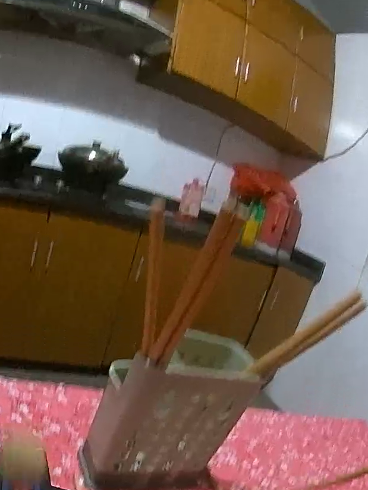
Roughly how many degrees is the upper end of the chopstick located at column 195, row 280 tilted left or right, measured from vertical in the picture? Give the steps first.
Ends: upper column 233, row 199; lower column 152, row 359
Result: 27 degrees right
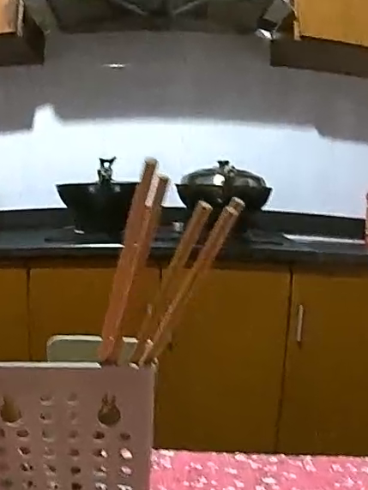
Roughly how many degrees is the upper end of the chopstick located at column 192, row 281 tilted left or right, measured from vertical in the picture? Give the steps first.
Ends: upper column 238, row 199; lower column 146, row 364
Result: 29 degrees right
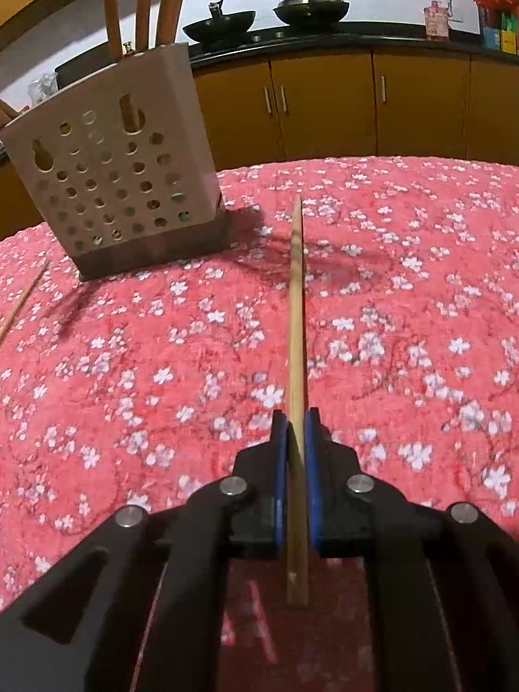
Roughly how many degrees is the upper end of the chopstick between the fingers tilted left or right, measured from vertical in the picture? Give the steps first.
Ends: upper column 296, row 195; lower column 297, row 606
Result: 0 degrees
